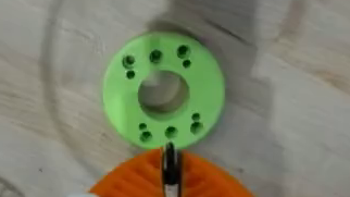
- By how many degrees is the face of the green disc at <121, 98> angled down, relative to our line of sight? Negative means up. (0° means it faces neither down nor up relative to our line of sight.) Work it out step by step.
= Normal (right, down, forward): (0.05, 0.29, -0.96)
Result: 17
